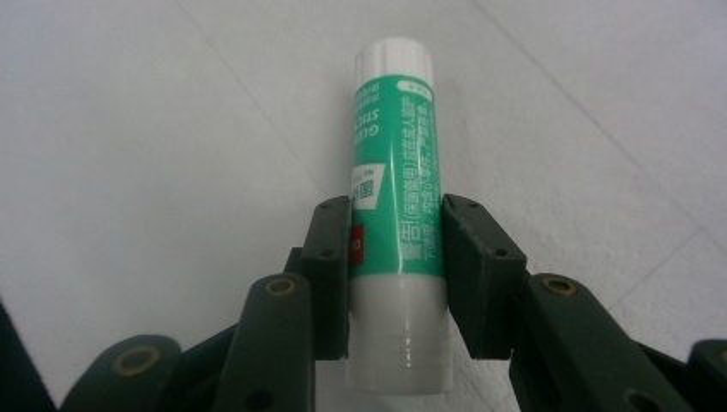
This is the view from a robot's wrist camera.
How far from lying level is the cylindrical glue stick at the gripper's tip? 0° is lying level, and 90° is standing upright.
3°.
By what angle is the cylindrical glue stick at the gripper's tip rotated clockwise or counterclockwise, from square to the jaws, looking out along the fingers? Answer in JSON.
{"direction": "none", "degrees": 0}
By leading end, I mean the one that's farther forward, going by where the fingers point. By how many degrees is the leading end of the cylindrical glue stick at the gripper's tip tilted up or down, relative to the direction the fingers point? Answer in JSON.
{"direction": "up", "degrees": 57}
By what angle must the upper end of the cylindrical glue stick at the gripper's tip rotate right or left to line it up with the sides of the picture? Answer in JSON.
{"turn": "right", "degrees": 1}
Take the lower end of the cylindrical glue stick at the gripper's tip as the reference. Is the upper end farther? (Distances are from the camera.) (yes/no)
Yes.
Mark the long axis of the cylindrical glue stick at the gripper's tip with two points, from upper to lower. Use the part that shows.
column 392, row 38 and column 400, row 394
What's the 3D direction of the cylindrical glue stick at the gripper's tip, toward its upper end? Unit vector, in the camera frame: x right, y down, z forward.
(0.00, -0.97, 0.25)
